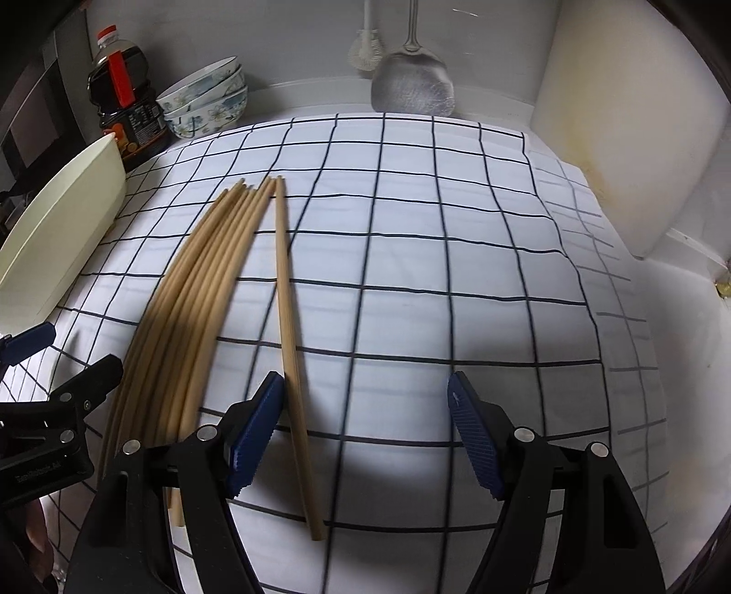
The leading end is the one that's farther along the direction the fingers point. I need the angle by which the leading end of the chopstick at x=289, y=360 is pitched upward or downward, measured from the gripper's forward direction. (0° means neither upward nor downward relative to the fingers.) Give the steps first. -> Ends: upper x=283, y=176; lower x=320, y=540
Axis, lower to upper (right, down, forward): [-0.21, -0.81, 0.55]
Fingers: [0.00, -0.20, 0.98]
Result: upward by 44°
